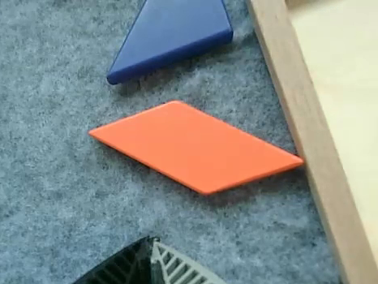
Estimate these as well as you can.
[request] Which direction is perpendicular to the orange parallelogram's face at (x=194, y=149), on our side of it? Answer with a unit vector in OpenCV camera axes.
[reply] [-0.10, -0.18, -0.98]
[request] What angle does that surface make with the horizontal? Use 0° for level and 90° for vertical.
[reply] 0°
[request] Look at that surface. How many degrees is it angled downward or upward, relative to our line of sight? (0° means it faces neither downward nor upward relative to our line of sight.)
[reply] 9° upward
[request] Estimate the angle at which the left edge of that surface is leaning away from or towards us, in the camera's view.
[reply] 5° away from us
